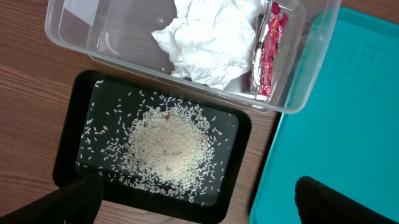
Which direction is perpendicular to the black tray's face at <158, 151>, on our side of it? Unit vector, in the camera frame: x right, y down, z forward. [0.03, 0.06, -1.00]
